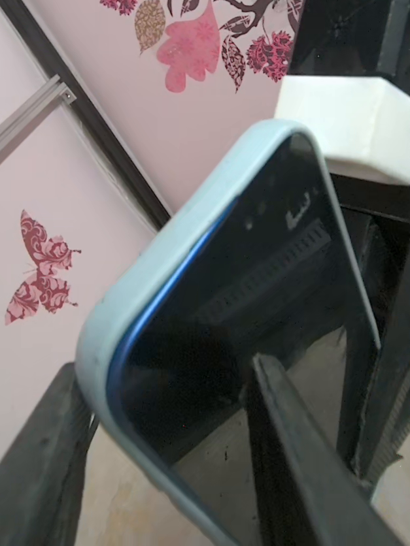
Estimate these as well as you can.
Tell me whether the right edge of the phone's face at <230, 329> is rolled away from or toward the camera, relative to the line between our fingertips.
Away
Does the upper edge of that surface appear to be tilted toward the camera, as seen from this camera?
Yep
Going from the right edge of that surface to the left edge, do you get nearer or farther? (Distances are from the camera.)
Nearer
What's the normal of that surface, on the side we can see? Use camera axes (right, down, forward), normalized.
[0.70, 0.32, -0.63]
